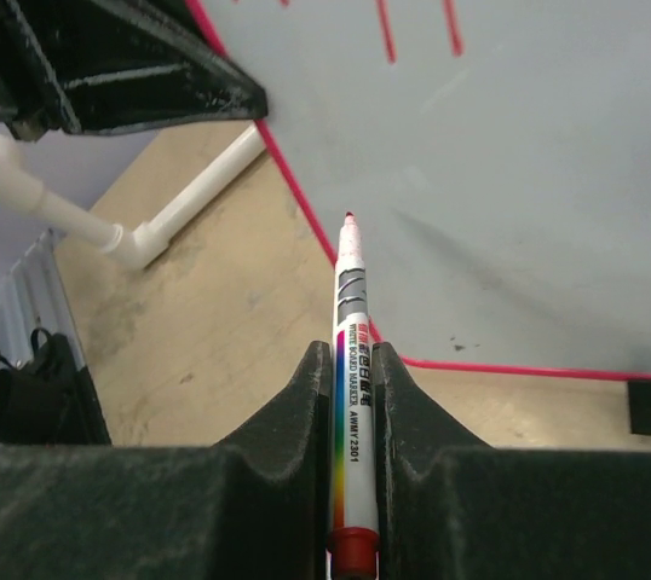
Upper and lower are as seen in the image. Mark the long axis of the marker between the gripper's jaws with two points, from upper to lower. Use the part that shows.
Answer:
(350,213) and (354,579)
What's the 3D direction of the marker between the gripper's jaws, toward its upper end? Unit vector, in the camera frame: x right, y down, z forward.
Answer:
(0.04, -0.55, 0.83)
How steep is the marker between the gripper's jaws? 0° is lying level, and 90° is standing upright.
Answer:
23°.
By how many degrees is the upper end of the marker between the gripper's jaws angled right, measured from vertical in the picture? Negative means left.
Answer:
-1
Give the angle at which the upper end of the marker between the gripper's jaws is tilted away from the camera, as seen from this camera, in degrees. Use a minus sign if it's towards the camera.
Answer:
53
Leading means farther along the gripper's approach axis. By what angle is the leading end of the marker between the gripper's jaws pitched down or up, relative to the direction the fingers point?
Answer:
12° down.
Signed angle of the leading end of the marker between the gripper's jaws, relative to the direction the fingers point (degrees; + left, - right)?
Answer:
1
